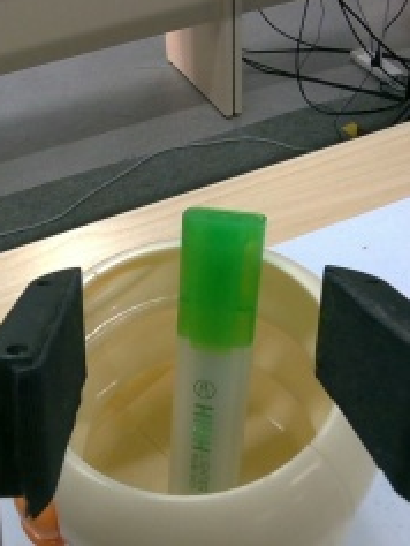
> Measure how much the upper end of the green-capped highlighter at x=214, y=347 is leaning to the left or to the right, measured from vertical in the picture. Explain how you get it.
Ends: upper x=226, y=209; lower x=201, y=495
Result: To the right by 5°.
